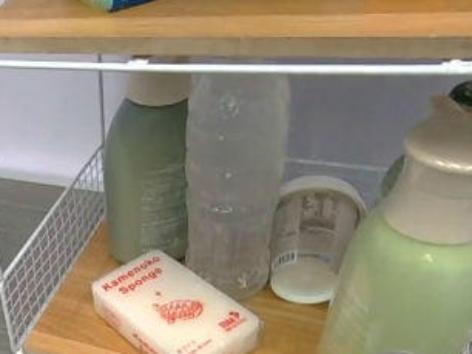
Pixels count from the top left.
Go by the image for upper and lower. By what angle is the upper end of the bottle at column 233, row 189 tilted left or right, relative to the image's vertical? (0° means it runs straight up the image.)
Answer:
3 degrees right
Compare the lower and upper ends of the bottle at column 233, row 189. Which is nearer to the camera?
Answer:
the upper end
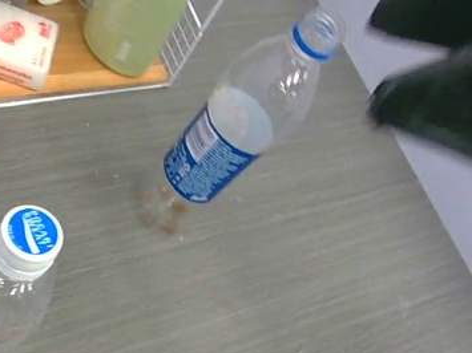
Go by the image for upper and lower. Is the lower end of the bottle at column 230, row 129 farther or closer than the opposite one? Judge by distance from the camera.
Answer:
farther
